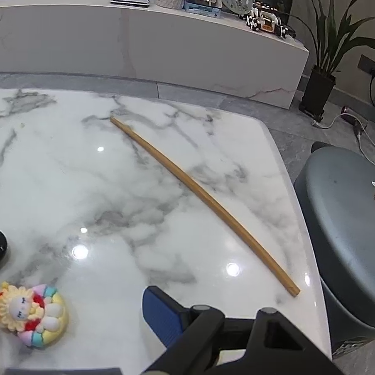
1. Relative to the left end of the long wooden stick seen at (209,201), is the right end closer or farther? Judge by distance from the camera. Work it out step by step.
Ends: right (298,294); left (111,117)
Axis, left to right (right, down, forward): x=0.70, y=0.62, z=-0.35
Result: Closer.
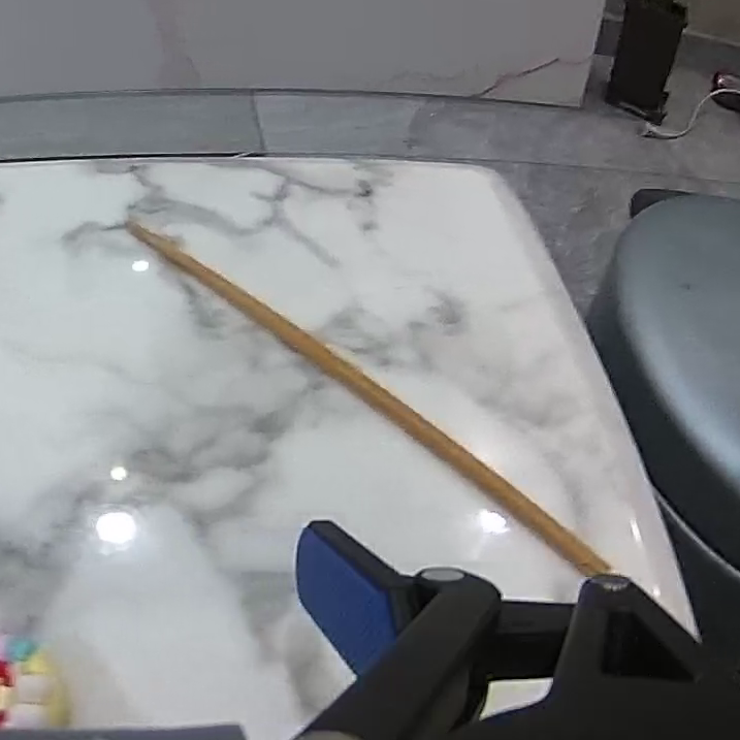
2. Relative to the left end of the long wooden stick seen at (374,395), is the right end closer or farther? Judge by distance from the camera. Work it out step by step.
Ends: right (609,576); left (127,221)
Axis, left to right (right, down, forward): x=0.78, y=0.54, z=-0.32
Result: Closer.
